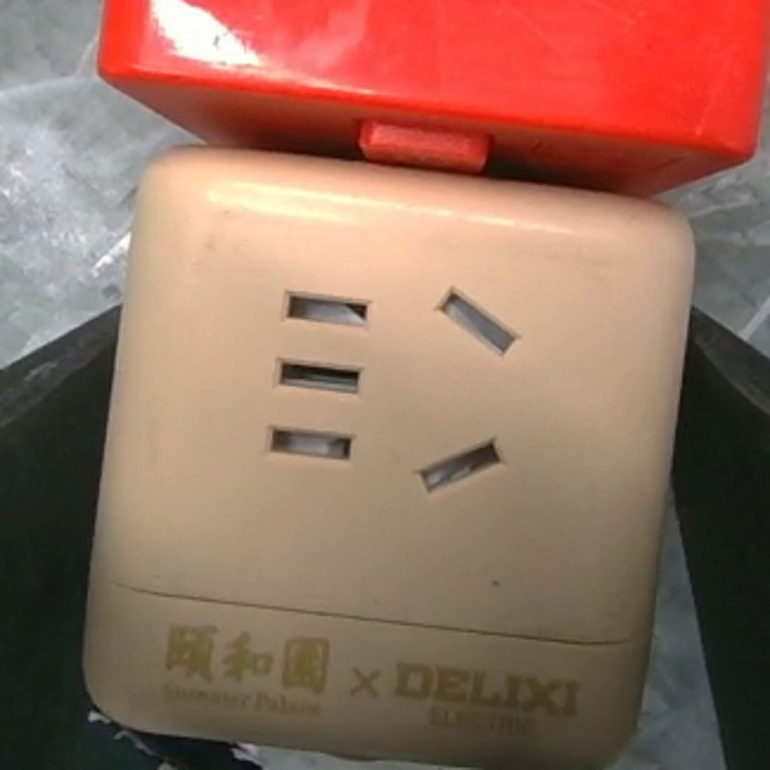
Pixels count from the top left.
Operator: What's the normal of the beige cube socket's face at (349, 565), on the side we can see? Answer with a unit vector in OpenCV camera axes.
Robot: [-0.04, 0.22, -0.97]
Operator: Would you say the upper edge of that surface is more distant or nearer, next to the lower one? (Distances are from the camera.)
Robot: Nearer.
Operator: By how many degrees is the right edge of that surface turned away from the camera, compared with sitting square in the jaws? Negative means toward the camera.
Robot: 2
